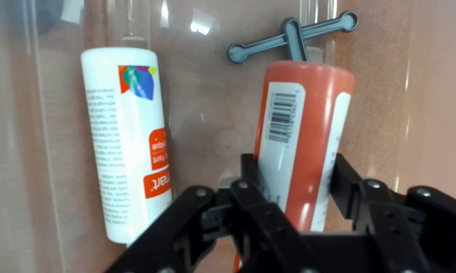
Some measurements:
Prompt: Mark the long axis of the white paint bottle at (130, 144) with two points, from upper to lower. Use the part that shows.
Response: (120, 47) and (140, 240)

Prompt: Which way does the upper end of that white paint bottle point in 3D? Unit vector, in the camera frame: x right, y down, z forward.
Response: x=0.00, y=-0.96, z=-0.29

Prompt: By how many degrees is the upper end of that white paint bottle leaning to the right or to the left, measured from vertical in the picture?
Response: 6° left.

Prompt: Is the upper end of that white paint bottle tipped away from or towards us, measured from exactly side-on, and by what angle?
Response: 19° towards.

